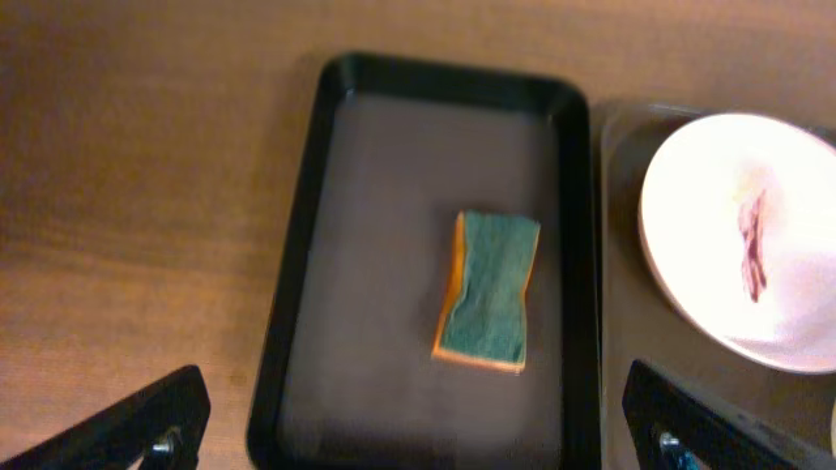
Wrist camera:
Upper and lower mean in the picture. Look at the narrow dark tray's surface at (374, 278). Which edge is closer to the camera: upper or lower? the lower edge
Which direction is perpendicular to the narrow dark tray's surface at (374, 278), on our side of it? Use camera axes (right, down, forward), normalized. [0.06, -0.32, -0.95]
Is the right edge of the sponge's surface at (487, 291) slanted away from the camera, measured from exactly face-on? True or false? true
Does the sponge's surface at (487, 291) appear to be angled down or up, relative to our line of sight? up
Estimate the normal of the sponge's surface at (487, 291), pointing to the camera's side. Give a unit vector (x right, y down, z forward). [0.07, -0.33, -0.94]
